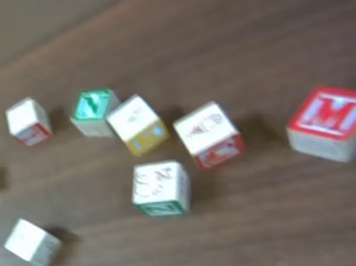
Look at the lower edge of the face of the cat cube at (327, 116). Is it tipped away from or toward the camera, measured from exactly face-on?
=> Toward
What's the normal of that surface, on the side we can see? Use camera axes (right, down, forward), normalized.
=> x=-0.29, y=-0.43, z=-0.85
